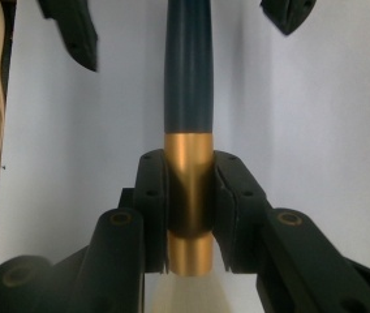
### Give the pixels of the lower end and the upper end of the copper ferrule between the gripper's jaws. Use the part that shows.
(189, 275) and (191, 133)

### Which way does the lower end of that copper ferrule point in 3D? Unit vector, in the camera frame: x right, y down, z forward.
(-0.01, 1.00, 0.04)

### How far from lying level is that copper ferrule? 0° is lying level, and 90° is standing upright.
6 degrees.

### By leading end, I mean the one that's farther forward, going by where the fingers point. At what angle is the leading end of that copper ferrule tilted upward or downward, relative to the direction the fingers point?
74 degrees upward.

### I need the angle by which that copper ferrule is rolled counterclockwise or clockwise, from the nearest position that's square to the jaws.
0 degrees.

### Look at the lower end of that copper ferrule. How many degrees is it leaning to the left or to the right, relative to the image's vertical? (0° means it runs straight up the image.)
1 degree to the left.

